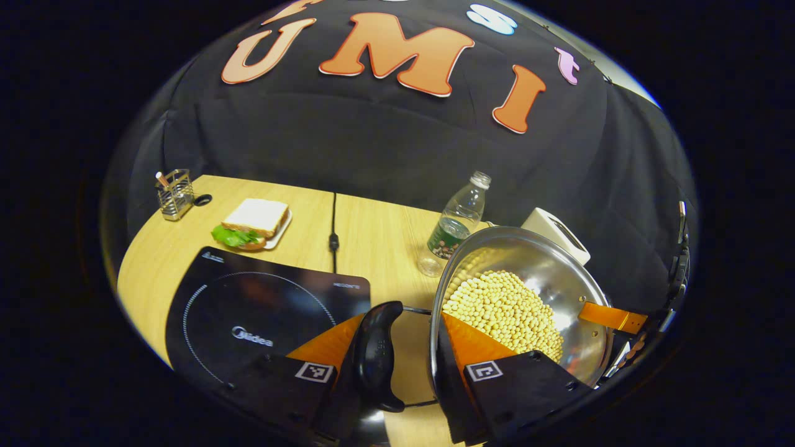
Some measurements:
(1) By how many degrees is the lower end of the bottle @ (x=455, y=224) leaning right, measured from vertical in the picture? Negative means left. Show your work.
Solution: Ends: lower (x=423, y=274); upper (x=484, y=173)
Result: -31
